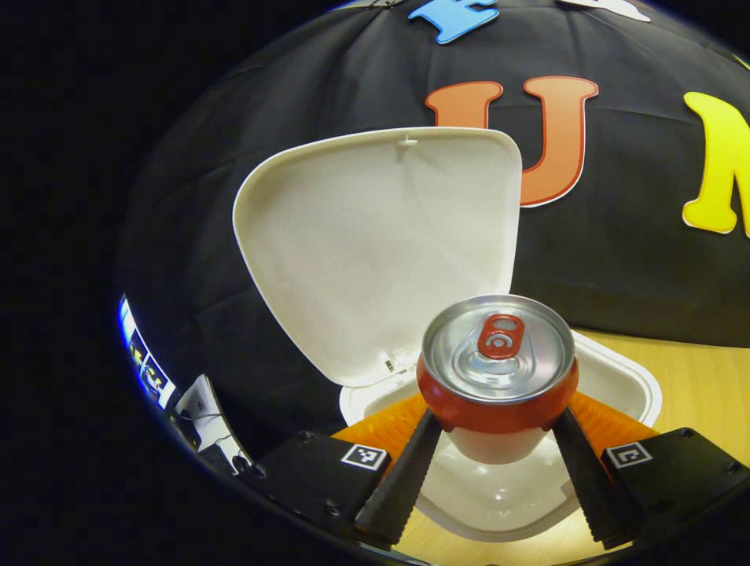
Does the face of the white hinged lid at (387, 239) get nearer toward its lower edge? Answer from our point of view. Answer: nope
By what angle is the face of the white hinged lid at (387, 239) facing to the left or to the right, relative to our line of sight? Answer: 20° to the right
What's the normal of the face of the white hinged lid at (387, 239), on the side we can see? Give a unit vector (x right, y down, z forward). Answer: [0.31, 0.37, -0.88]
